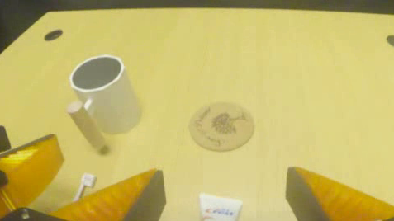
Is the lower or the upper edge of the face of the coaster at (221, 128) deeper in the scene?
Upper.
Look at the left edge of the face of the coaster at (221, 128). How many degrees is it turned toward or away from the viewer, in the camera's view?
2° away.
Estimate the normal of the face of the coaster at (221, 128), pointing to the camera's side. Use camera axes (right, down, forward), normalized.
(-0.09, -0.60, -0.79)
